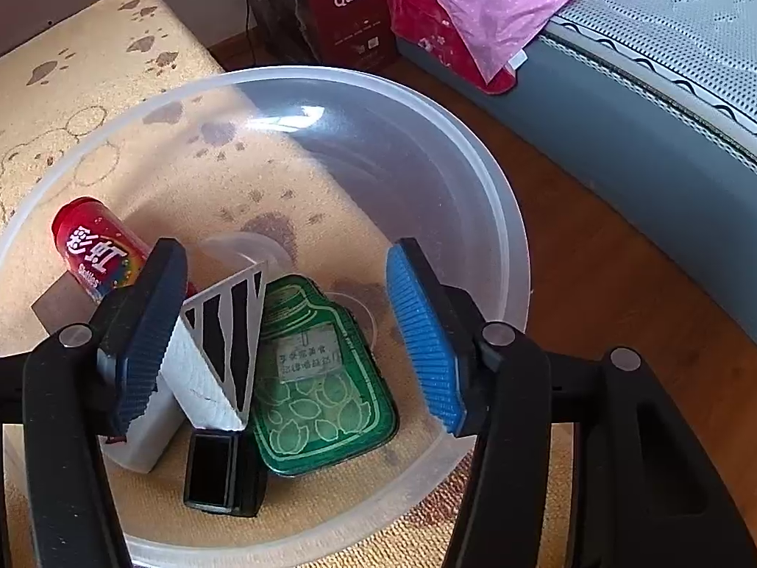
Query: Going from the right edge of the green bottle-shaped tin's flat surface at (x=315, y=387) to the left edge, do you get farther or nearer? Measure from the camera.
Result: Farther
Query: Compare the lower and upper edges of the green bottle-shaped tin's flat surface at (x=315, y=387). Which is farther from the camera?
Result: The upper edge
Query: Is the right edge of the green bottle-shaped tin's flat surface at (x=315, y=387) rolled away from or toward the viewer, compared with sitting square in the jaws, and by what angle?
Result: Toward the viewer by 15 degrees
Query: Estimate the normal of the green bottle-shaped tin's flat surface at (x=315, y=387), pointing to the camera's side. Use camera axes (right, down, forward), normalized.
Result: x=-0.10, y=-0.41, z=-0.91
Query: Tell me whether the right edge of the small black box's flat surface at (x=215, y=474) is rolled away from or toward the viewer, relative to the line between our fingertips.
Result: Toward the viewer
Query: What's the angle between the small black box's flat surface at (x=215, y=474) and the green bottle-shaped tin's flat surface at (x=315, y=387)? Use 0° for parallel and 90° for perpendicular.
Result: 6 degrees
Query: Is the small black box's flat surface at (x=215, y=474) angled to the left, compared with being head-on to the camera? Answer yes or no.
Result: Yes
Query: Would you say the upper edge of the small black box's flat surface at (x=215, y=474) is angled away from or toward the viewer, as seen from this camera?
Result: Away from the viewer
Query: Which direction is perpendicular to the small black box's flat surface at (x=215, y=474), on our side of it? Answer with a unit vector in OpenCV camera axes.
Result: x=-0.10, y=-0.50, z=-0.86
